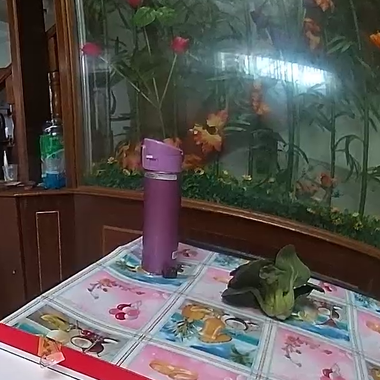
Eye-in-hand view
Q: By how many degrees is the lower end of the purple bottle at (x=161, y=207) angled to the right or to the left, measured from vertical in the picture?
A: 3 deg to the left
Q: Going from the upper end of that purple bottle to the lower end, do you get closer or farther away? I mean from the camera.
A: Farther away
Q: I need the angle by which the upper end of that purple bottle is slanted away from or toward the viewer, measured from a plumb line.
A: 0 deg
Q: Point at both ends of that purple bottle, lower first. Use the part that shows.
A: (x=156, y=274) and (x=164, y=139)
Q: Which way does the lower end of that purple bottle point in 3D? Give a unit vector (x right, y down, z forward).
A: x=-0.10, y=0.98, z=0.14
